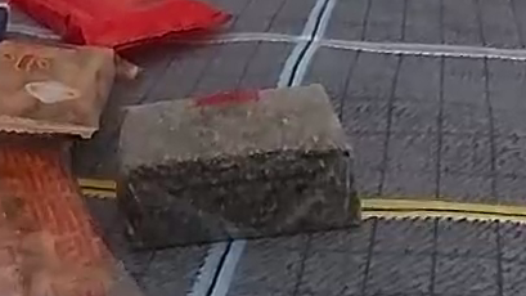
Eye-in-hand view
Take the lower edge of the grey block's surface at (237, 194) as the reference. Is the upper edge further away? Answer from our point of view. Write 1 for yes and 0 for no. 0
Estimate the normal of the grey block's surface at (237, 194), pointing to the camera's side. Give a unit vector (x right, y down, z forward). [0.10, 0.46, -0.88]
